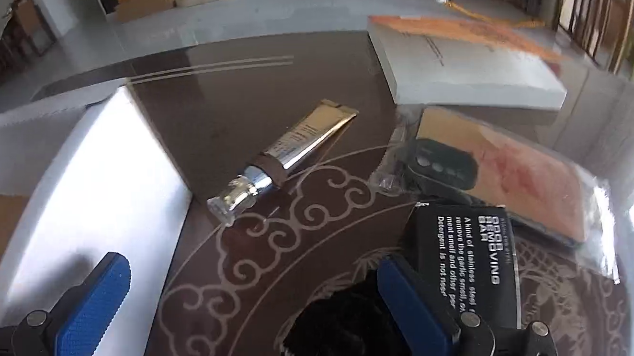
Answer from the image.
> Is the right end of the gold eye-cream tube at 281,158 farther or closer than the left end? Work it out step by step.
Ends: right 347,100; left 215,216
Axis, left to right (right, down, forward): [0.58, -0.60, 0.56]
Result: farther
